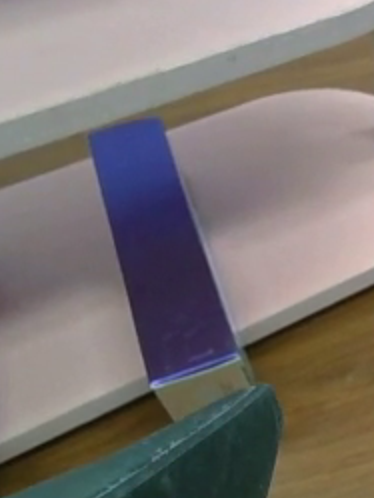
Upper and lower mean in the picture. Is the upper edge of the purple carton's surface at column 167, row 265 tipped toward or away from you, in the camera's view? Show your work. Normal (right, down, forward): x=-0.27, y=-0.65, z=-0.72
Result: Away.
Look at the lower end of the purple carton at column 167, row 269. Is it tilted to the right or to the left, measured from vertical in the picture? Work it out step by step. Ends: lower column 209, row 409; upper column 123, row 122
Result: Right.
